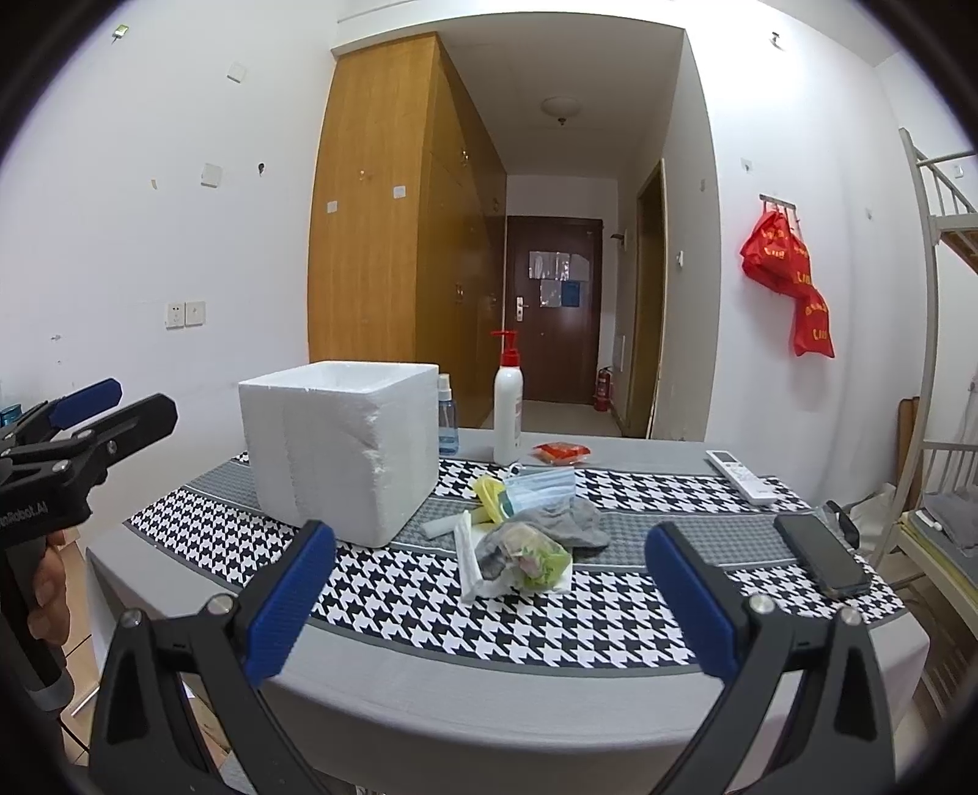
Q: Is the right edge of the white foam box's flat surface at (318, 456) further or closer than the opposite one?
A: closer
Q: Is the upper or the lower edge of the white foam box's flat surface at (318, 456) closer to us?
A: the upper edge
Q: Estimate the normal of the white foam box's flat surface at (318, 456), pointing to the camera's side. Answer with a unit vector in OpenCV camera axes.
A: (-0.20, 0.21, -0.96)
